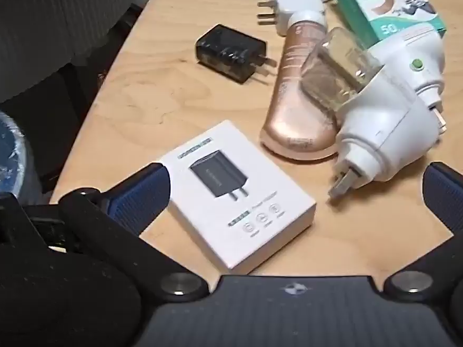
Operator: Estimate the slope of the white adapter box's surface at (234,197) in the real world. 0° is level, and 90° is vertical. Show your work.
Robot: Normal (right, down, forward): (-0.03, -0.55, -0.83)
Up: (-0.02, -0.57, -0.82)
Result: 1 degree
